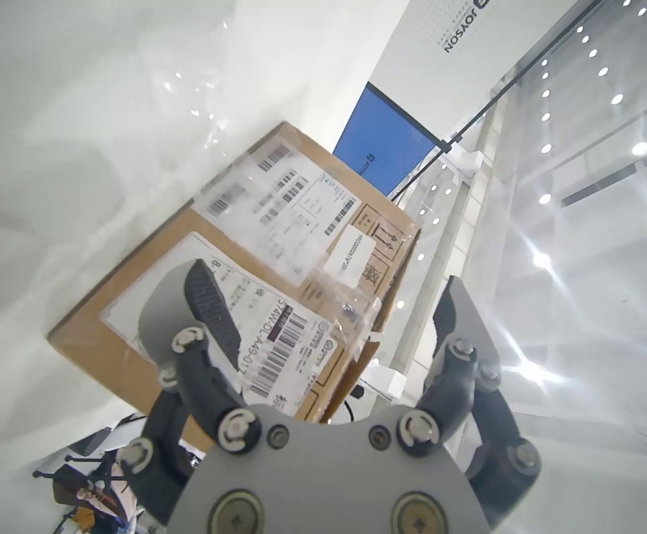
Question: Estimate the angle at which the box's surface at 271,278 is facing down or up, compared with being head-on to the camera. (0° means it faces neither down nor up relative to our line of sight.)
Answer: Up by 10 degrees.

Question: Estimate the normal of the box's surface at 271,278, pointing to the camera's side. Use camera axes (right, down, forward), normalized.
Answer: x=0.27, y=-0.22, z=-0.94

